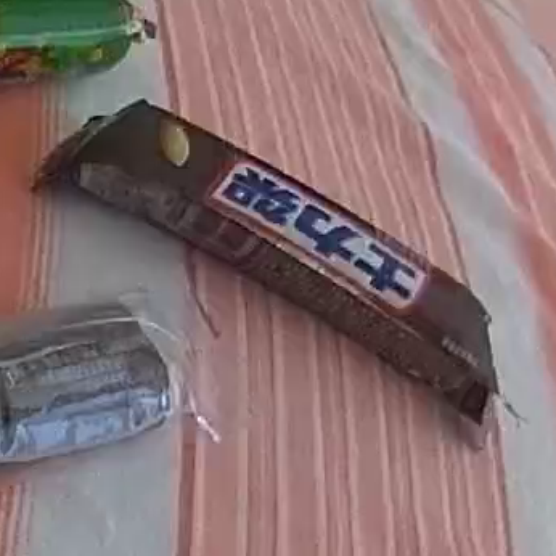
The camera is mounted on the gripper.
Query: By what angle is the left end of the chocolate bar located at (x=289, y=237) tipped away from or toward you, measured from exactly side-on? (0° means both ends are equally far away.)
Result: 12° toward
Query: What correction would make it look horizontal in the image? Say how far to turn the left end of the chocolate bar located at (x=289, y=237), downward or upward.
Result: turn it 31° down
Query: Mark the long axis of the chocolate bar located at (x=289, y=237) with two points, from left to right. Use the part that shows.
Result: (x=59, y=115) and (x=502, y=384)
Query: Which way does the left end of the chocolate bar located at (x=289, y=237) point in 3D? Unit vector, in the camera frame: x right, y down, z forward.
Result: x=-0.86, y=-0.46, z=-0.21
